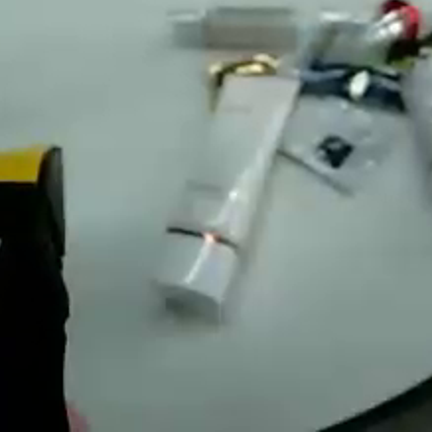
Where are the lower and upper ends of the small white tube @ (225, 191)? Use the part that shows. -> (183, 309) and (267, 70)
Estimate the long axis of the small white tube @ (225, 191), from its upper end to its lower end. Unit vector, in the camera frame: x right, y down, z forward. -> x=-0.28, y=0.81, z=-0.51
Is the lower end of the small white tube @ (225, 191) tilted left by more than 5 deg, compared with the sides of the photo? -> Yes
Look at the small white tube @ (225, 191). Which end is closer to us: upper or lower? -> Lower
